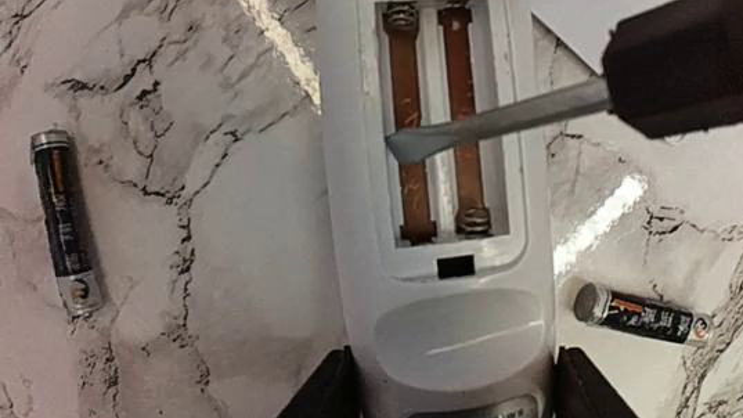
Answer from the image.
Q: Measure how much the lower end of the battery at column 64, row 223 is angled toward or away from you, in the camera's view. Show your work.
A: Ends: lower column 85, row 315; upper column 53, row 129
Axis, upper to lower (right, down, forward): (0.13, 0.98, 0.15)
Result: away from me by 5 deg
